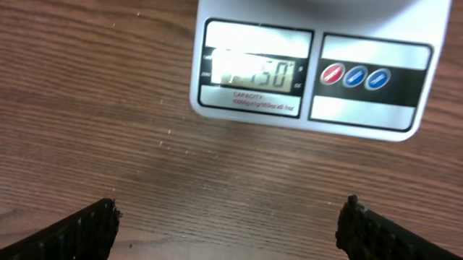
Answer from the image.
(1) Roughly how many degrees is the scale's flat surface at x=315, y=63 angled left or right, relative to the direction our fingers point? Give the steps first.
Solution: Normal (right, down, forward): x=-0.05, y=0.18, z=-0.98
Fingers: x=0.01, y=-0.44, z=0.90
Result: 3° left.
